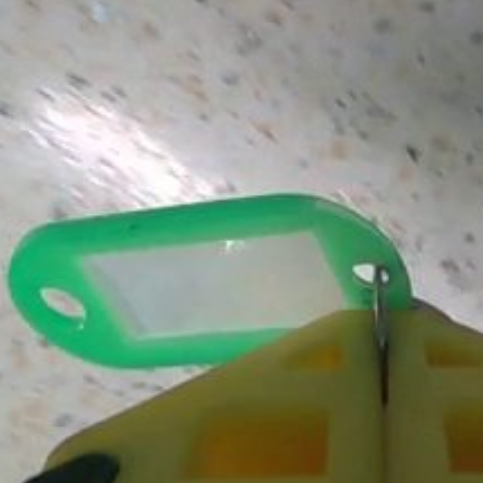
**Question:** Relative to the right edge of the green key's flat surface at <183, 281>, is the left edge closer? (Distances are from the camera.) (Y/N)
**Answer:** N

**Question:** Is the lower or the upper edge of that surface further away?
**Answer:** Lower

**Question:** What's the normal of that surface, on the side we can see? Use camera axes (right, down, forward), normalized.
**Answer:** x=-0.28, y=0.60, z=-0.75

